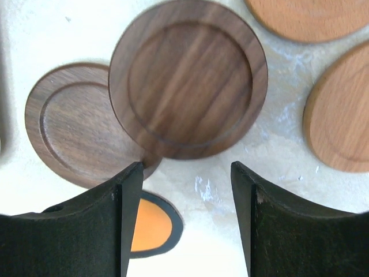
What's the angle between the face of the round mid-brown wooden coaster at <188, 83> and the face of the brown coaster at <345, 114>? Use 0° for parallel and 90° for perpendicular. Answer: 4 degrees
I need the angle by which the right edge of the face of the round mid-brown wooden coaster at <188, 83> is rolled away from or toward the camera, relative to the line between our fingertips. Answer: toward by 1 degree
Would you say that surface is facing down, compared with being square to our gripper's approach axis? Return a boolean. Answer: false
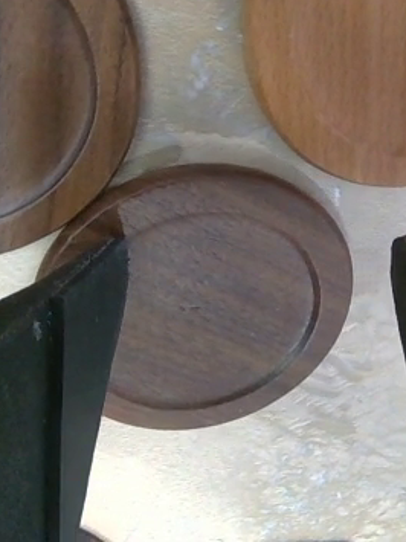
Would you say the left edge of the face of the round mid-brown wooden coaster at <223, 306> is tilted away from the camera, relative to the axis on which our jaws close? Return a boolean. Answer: false
